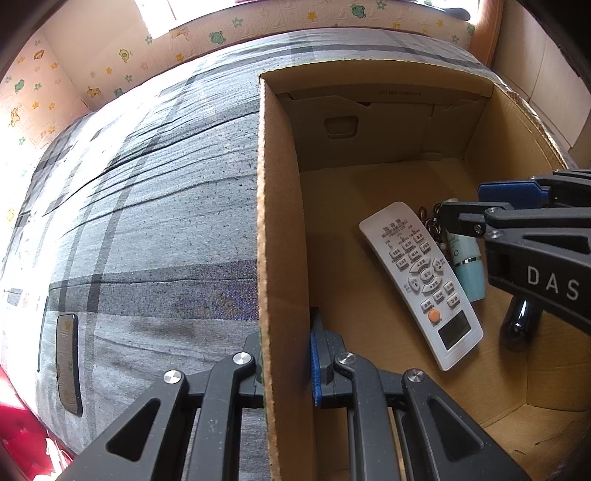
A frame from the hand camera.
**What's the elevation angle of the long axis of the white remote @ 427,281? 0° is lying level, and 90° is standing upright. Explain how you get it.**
Ends: lower 466,358; upper 378,208
Axis, upper to lower (right, down, forward): [0.48, 0.80, -0.36]
Up: [-0.15, -0.46, -0.87]
Result: 7°

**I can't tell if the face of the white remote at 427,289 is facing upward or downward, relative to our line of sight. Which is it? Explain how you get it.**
Normal (right, down, forward): [-0.14, -0.34, -0.93]
Result: Upward

